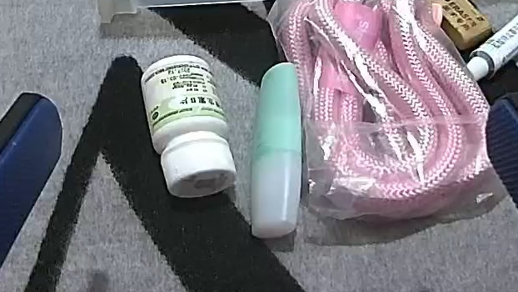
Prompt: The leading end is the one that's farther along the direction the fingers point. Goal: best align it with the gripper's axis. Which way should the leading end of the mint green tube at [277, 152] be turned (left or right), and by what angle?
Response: Turn it 3 degrees left.

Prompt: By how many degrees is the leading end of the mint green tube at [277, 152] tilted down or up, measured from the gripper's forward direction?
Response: 24 degrees up.

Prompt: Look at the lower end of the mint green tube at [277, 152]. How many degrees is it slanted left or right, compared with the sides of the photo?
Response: 2 degrees left.

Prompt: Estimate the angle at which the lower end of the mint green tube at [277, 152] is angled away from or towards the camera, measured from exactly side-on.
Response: 30 degrees towards.

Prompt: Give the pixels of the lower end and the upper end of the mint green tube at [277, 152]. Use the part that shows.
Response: [273, 240] and [280, 63]

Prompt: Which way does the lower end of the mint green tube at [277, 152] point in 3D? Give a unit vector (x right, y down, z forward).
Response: x=-0.05, y=0.87, z=-0.49

